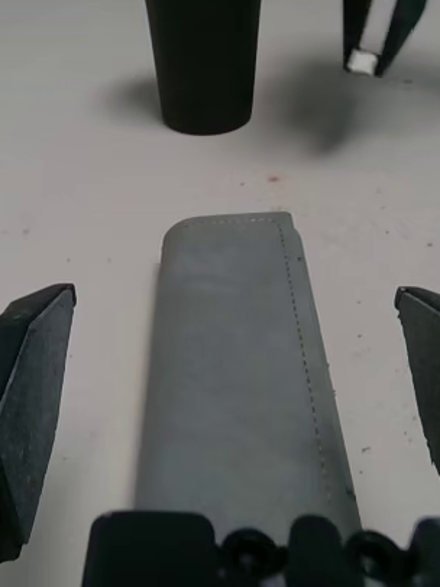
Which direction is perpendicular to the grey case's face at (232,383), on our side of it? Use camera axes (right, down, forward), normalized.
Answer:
(-0.03, -0.72, -0.69)
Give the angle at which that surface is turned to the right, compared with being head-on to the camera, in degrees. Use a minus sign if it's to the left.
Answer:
-1
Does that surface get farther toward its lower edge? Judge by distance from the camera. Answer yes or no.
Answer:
no
